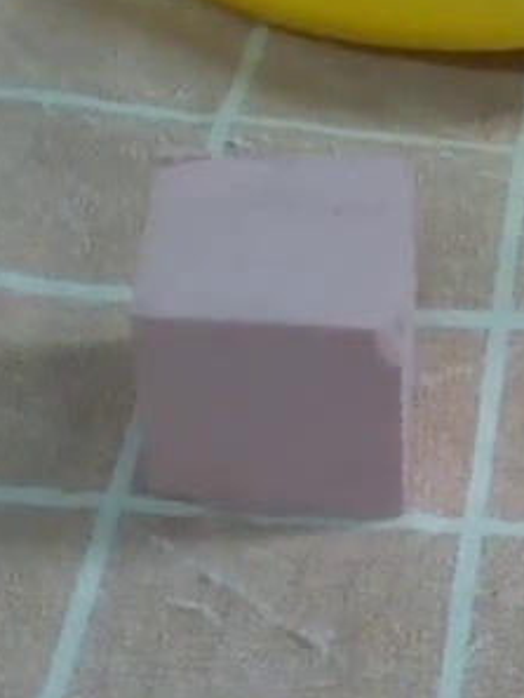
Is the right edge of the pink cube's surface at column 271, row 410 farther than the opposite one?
no
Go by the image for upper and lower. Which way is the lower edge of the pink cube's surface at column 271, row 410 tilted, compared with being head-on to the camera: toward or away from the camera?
away
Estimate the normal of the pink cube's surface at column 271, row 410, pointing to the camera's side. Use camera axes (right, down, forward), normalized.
[-0.14, 0.68, -0.72]
